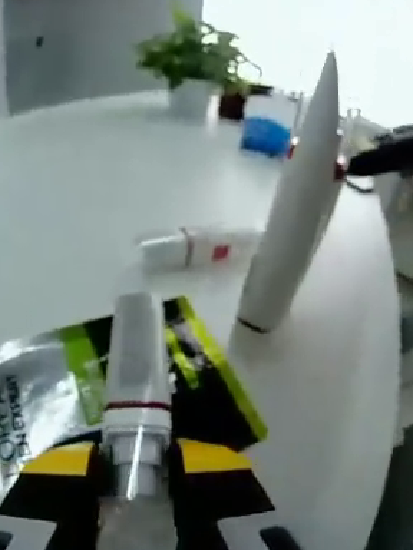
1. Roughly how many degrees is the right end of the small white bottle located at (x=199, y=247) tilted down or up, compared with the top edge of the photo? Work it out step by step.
Ends: right (x=259, y=241); left (x=139, y=255)
Result: 7° up
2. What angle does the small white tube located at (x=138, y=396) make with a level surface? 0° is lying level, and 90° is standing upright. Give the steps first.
Ends: lower (x=135, y=499); upper (x=139, y=292)
Axis, upper to lower (right, down, forward): [0.17, 0.53, -0.83]
Up: [0.19, -0.76, -0.62]
Result: 8°
